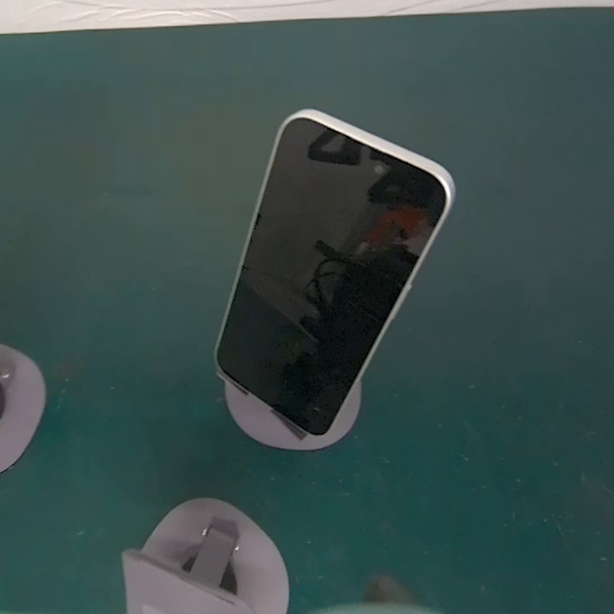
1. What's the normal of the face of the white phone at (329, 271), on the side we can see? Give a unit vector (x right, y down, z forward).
(-0.39, 0.49, -0.78)
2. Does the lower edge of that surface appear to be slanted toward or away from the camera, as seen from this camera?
away from the camera
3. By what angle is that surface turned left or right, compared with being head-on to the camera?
24 degrees left
